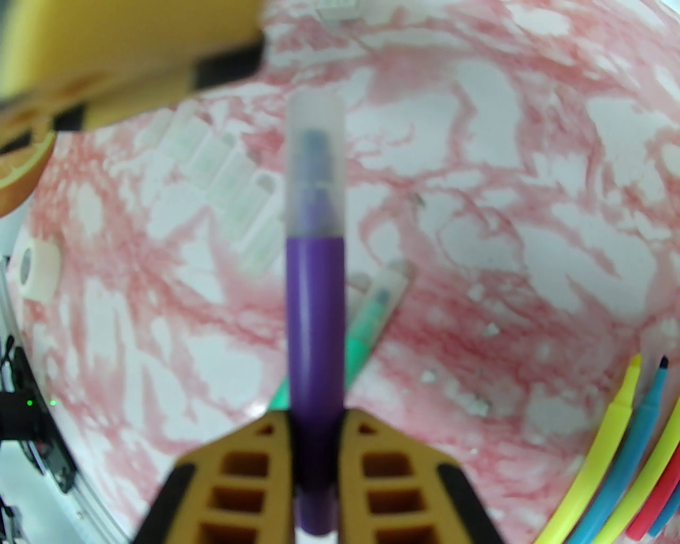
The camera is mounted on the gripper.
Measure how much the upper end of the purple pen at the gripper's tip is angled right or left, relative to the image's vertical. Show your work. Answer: Ends: upper (x=313, y=90); lower (x=317, y=535)
Result: Left by 1 degree
